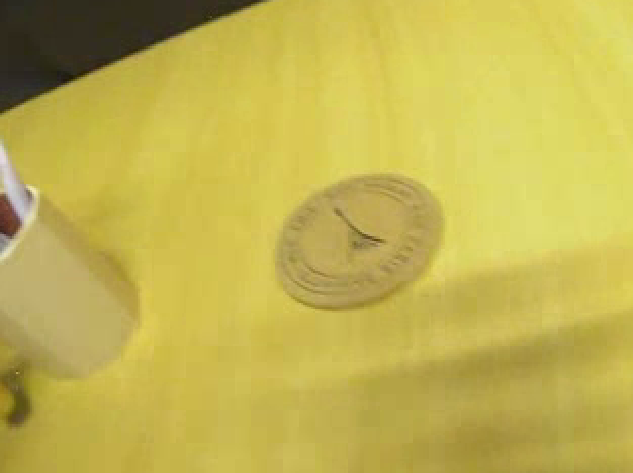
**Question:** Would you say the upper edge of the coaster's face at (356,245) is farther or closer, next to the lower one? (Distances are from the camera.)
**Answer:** Farther

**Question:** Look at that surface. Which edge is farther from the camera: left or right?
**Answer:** Left

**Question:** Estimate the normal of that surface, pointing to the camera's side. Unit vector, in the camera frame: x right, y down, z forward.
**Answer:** (-0.39, -0.63, -0.67)

